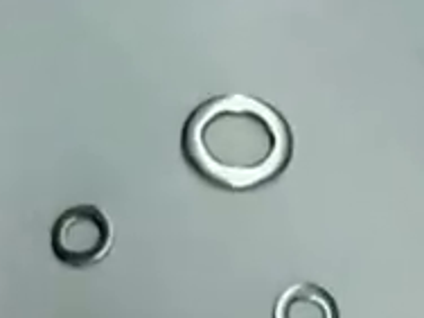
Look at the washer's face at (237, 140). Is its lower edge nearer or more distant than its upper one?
nearer

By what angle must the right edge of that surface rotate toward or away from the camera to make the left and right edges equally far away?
turn it toward the camera by 7°

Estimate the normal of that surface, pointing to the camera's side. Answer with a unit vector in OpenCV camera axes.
[0.05, -0.51, -0.86]

